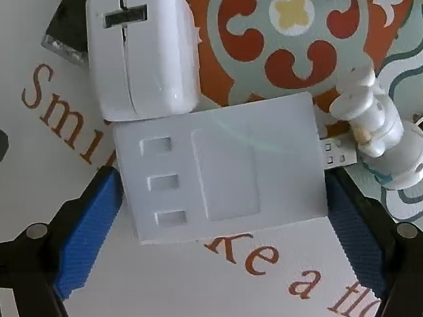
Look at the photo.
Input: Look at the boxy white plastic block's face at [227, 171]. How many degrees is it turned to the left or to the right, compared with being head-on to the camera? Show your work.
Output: Normal (right, down, forward): [-0.08, 0.12, -0.99]
Result: left by 2 degrees
